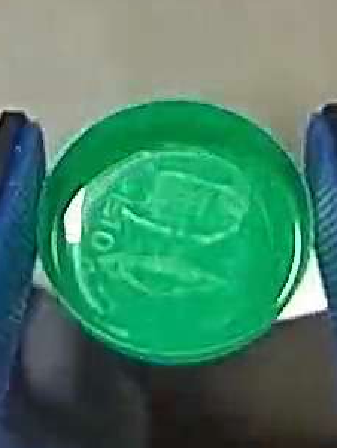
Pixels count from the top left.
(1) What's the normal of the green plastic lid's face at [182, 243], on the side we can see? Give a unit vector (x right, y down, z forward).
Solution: x=-0.07, y=-0.28, z=-0.96
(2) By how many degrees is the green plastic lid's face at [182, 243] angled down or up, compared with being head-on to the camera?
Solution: 15 degrees up.
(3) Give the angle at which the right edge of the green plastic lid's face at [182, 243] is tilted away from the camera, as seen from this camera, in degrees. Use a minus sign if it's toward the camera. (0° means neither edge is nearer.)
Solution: -4
